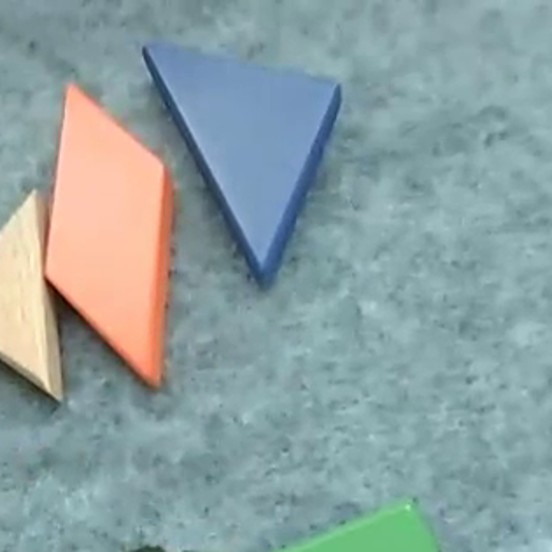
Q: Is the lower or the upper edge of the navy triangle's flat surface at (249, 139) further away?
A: Upper.
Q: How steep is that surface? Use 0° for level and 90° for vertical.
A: 1°.
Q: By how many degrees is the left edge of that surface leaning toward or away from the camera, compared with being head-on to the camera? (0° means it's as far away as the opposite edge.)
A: Away by 8°.
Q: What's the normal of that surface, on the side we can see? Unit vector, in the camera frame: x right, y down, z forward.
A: x=-0.08, y=-0.46, z=-0.89
